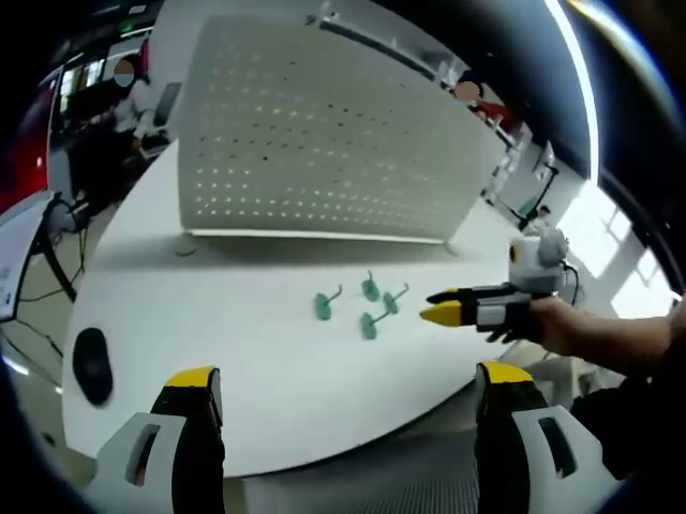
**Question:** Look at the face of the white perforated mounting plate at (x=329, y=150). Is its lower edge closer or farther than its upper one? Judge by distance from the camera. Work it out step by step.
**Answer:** Normal (right, down, forward): x=0.35, y=0.69, z=-0.63
Result: Farther.

